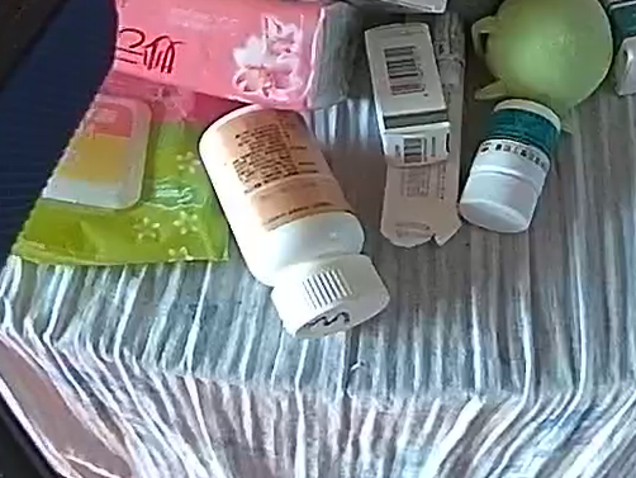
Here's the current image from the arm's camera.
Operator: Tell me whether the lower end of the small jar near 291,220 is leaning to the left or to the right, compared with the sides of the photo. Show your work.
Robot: Ends: lower 347,329; upper 241,108
Result: Right.
